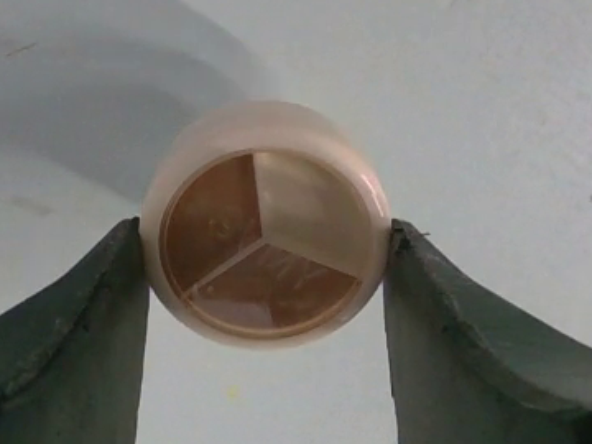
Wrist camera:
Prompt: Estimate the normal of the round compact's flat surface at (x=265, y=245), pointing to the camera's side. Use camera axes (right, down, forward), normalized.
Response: [0.03, 0.26, -0.96]

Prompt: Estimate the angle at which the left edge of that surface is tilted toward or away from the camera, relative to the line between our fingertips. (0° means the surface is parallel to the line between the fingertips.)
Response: 0°

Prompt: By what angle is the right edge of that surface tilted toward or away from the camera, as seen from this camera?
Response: 0°

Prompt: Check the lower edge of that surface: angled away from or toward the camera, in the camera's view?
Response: away

